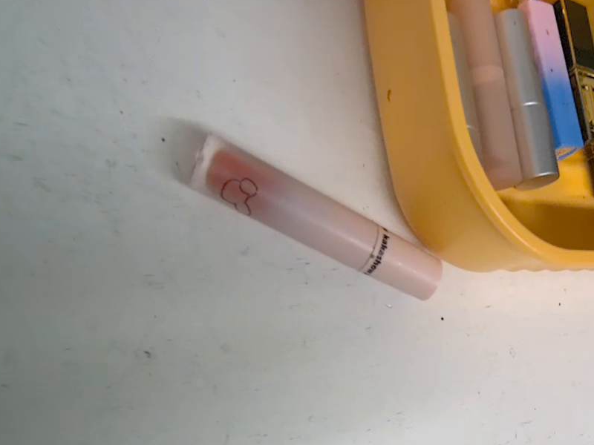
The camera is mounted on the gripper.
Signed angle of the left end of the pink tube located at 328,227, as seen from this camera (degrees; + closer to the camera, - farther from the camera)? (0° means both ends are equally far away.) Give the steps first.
Ends: left 196,156; right 437,285
Axis, right to left (right, down, forward): x=-0.89, y=-0.42, z=-0.18
Result: 14

